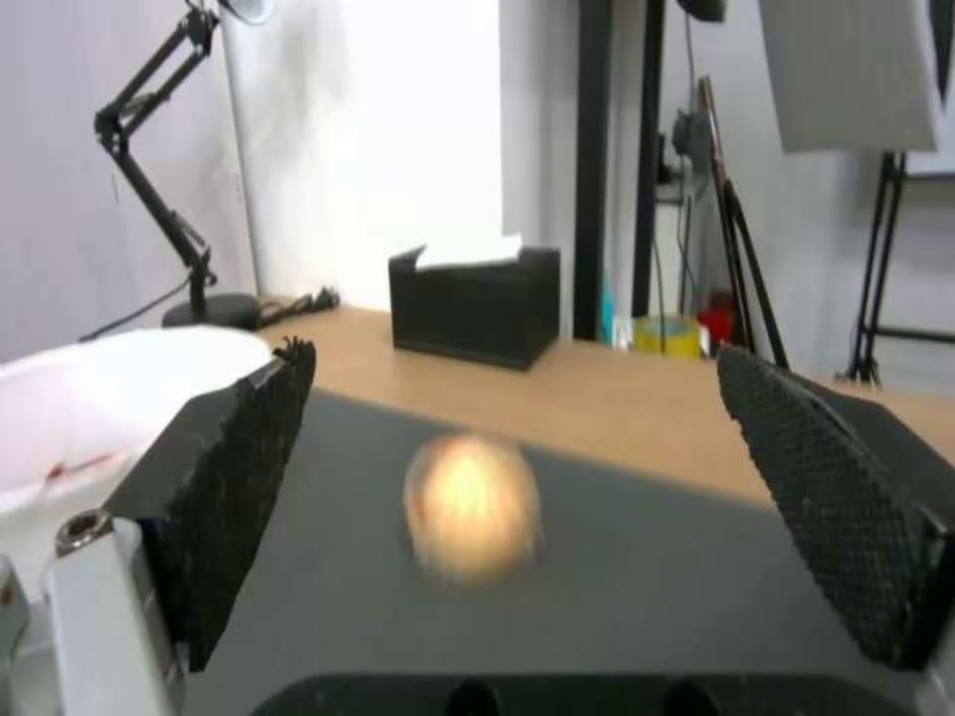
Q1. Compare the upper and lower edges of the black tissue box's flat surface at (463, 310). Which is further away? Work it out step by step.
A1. Normal (right, down, forward): (-0.43, 0.35, -0.83)
Result: Lower

